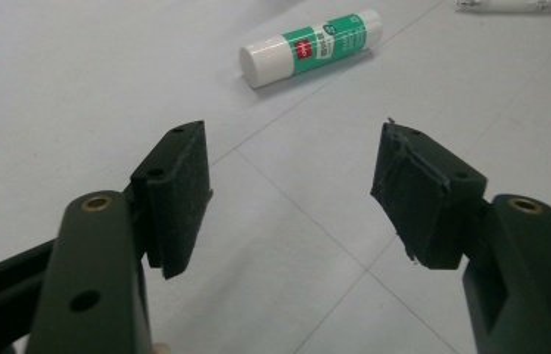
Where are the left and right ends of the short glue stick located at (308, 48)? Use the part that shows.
(242, 70) and (381, 25)
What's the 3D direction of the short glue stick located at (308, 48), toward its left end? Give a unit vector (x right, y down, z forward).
(-0.87, 0.39, -0.29)
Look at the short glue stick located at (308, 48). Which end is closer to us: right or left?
left
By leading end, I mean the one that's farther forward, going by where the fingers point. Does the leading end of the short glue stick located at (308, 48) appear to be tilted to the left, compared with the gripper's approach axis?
no
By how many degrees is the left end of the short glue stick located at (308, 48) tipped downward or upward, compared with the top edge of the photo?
down by 18 deg
